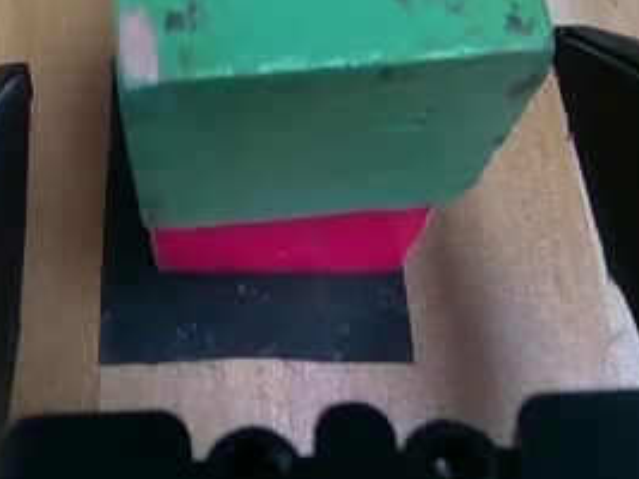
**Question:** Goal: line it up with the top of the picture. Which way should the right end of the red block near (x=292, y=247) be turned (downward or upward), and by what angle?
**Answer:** turn it 3° down

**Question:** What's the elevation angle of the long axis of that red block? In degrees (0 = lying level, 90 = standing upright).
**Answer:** 8°

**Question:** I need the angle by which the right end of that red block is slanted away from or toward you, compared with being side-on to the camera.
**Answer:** 2° toward

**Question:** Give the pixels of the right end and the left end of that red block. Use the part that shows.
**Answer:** (x=435, y=241) and (x=152, y=253)

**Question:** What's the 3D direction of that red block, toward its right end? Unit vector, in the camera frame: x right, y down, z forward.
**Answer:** (1.00, -0.06, 0.00)

